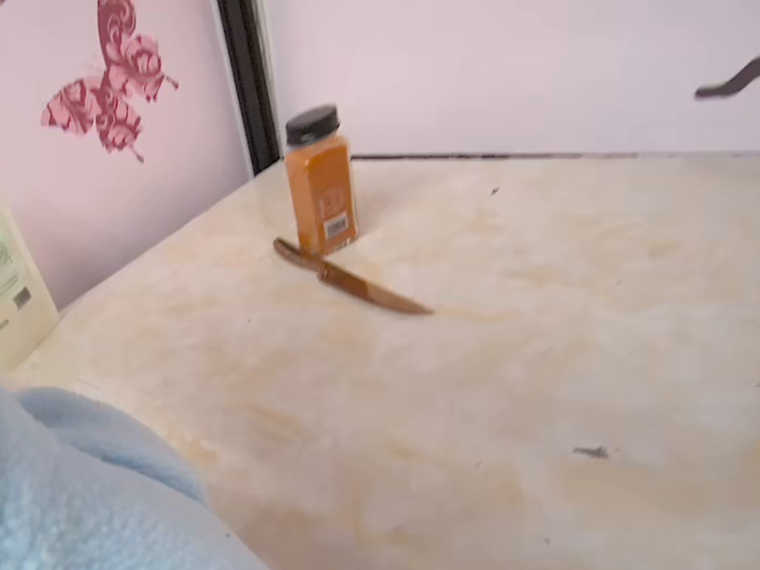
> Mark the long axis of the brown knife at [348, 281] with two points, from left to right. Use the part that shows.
[272, 245] and [428, 319]
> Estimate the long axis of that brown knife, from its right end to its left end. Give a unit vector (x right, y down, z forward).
(-0.63, -0.31, 0.71)
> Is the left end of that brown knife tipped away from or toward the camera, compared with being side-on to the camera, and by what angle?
away from the camera by 49°
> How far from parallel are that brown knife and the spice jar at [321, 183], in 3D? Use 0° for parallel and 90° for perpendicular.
85°
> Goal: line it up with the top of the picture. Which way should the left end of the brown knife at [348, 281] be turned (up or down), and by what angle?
turn it down by 25°
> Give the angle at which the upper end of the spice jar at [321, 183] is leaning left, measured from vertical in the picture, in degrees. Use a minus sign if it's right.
9
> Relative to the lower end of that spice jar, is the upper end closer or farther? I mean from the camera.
closer
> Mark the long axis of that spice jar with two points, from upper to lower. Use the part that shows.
[309, 109] and [331, 252]
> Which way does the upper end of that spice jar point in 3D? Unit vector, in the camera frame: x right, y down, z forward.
(-0.15, -0.90, -0.42)
